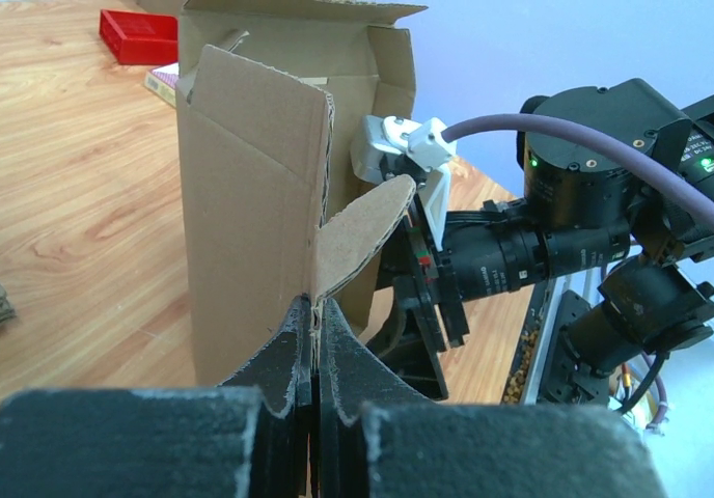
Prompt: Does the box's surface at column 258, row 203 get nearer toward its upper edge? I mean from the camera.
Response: Yes

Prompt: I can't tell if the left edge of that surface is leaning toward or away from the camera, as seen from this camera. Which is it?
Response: Away

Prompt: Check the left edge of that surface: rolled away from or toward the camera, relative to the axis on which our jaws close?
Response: Away

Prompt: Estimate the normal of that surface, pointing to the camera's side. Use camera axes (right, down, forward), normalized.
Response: [-0.72, 0.23, -0.65]

